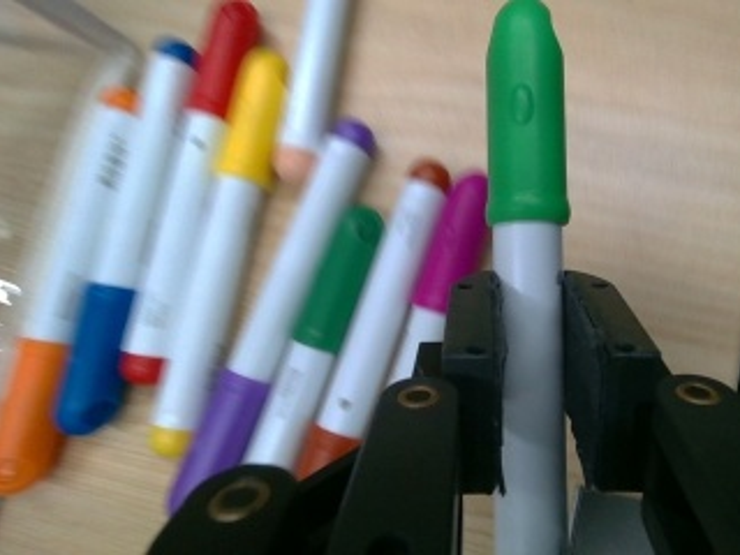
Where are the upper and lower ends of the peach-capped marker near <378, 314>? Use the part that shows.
<433, 161> and <320, 481>

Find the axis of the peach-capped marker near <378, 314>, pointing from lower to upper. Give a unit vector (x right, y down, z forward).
[0.33, -0.94, 0.10]

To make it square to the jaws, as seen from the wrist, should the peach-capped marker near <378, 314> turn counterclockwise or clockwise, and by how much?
Turn it counterclockwise by 19°

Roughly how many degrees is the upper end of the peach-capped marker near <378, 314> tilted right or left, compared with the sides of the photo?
Right by 20°

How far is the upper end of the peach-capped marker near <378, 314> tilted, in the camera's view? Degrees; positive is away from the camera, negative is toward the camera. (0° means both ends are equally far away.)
3

